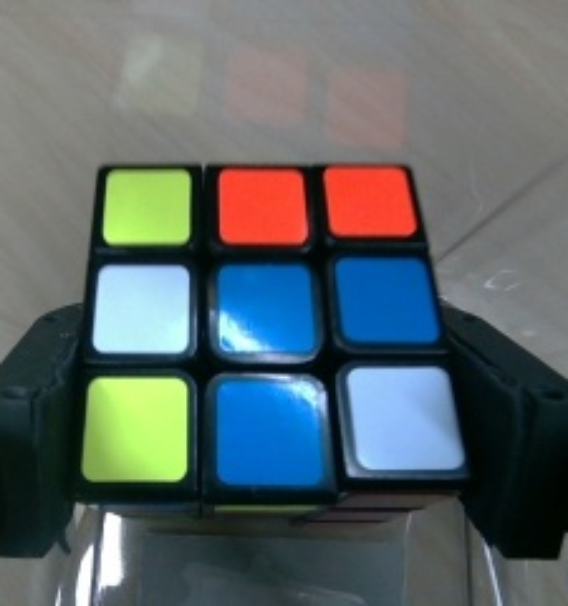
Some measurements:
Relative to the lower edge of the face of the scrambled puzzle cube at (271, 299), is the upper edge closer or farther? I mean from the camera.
farther
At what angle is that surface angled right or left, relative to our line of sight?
right by 6 degrees
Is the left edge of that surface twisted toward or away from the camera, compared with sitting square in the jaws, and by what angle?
away by 2 degrees
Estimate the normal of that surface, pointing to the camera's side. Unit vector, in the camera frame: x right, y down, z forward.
[0.11, -0.40, -0.91]
